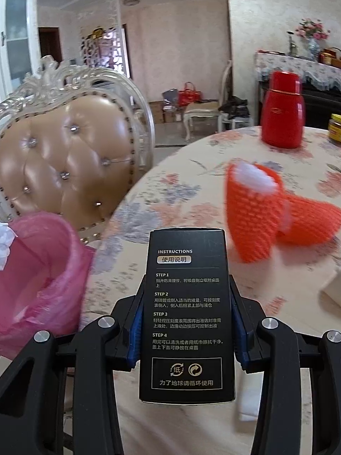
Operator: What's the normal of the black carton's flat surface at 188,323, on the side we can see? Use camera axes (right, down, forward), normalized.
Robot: [-0.13, -0.59, -0.79]
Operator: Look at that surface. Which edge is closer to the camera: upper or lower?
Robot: Lower.
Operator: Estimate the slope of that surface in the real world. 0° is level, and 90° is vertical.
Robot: 12 degrees.
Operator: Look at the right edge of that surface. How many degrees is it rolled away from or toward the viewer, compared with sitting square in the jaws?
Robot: Toward by 4 degrees.
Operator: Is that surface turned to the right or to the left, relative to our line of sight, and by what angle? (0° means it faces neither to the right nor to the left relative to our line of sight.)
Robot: Left by 4 degrees.
